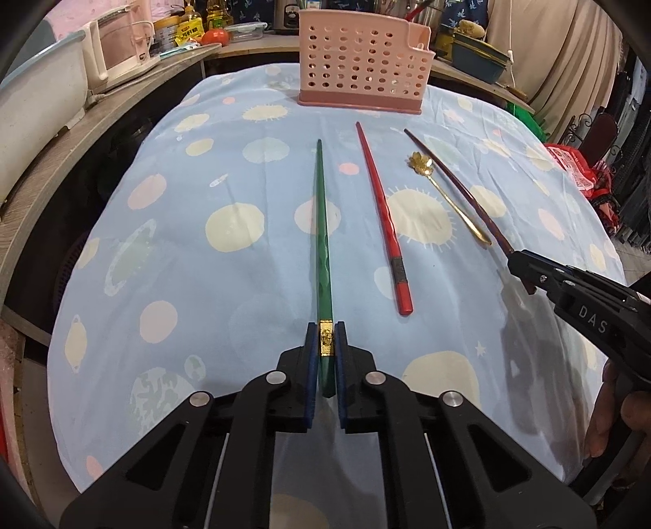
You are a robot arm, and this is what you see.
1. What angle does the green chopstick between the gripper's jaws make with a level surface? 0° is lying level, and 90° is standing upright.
5 degrees
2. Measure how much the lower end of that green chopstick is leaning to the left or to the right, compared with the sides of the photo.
to the right by 2 degrees
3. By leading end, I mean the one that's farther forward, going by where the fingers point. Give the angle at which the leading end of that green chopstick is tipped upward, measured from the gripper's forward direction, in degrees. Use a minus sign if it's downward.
38
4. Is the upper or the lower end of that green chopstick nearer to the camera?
the lower end
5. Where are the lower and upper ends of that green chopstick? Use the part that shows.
(x=328, y=397) and (x=318, y=139)
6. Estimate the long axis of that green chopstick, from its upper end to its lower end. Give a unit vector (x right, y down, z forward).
[0.03, 0.80, -0.60]
